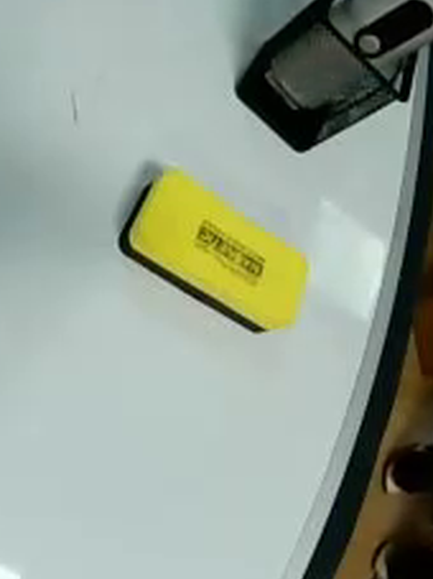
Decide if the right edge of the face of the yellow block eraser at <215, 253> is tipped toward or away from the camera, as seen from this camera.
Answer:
Away.
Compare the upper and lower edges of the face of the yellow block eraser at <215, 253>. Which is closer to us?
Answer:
Lower.
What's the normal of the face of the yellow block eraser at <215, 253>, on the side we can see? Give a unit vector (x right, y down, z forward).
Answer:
(0.47, -0.10, -0.88)
